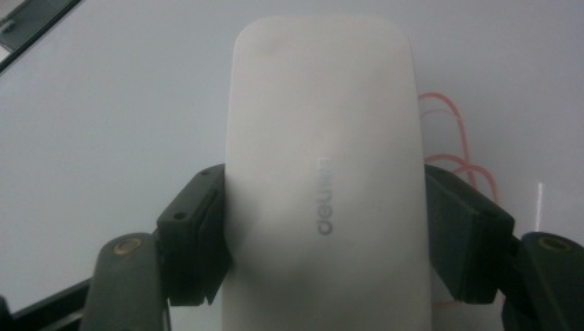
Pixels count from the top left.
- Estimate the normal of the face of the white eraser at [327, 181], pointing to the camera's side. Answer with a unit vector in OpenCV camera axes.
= x=-0.04, y=-0.15, z=-0.99
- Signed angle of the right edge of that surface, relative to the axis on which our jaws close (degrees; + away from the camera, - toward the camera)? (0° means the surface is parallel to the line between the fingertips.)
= -2
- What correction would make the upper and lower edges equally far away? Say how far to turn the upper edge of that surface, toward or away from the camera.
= turn it toward the camera by 6°
